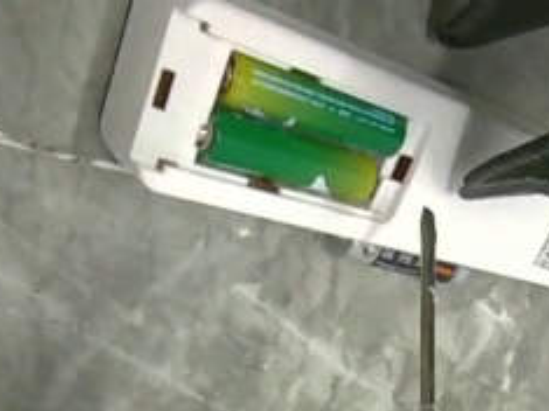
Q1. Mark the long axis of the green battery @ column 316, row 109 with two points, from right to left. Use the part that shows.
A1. column 404, row 142 and column 224, row 76

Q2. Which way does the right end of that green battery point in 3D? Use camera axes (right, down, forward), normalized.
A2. (0.80, 0.18, 0.57)

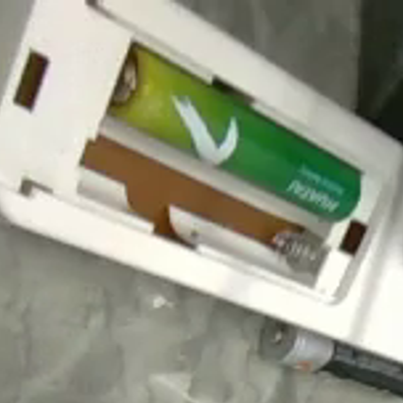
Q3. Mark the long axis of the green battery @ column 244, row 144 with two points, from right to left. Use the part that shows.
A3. column 359, row 200 and column 117, row 82

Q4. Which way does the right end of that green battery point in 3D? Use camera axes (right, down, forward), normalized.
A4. (0.78, 0.28, 0.57)

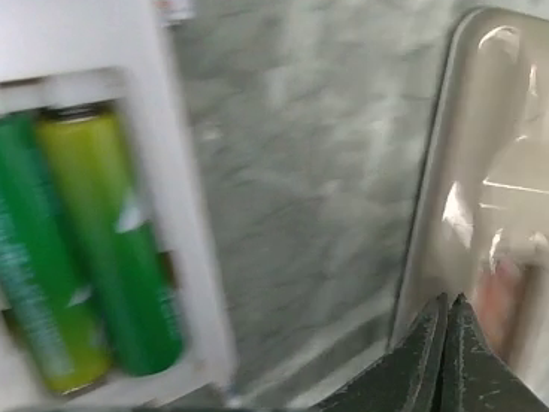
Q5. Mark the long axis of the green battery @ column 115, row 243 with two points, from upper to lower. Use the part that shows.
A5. column 70, row 106 and column 158, row 372

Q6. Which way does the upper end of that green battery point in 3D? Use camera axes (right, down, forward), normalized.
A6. (-0.14, -0.90, -0.42)

